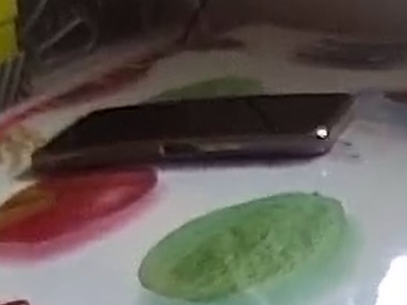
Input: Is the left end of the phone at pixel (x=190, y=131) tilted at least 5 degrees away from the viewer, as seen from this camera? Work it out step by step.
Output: Ends: left (x=30, y=151); right (x=352, y=123)
Axis, right to left (right, down, forward): (-0.94, 0.04, 0.35)
Result: Yes.
